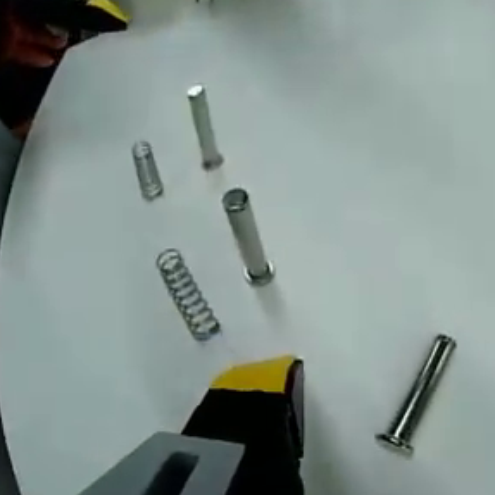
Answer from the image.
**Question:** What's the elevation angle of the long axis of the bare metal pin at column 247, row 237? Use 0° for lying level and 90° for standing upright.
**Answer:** 90 degrees.

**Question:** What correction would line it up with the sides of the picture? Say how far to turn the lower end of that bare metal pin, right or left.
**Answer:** Turn it 18 degrees left.

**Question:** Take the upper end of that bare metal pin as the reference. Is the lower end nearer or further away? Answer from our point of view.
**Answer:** Further away.

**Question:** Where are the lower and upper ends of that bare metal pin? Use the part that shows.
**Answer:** column 263, row 284 and column 232, row 189

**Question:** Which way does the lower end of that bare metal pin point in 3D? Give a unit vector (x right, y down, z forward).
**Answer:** x=0.20, y=0.59, z=0.78

